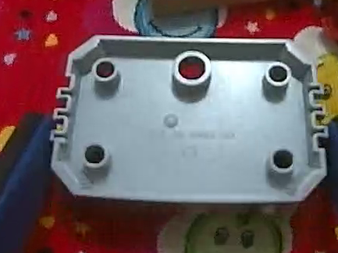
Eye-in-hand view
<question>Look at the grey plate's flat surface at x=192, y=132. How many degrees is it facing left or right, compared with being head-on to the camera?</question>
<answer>0 degrees.</answer>
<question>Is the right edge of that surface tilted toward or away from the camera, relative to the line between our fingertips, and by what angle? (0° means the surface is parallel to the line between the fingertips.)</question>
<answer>Toward by 2 degrees.</answer>
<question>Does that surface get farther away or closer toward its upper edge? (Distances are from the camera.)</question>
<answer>Farther away.</answer>
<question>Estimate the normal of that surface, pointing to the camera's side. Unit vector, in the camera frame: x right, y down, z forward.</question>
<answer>x=-0.05, y=-0.32, z=-0.94</answer>
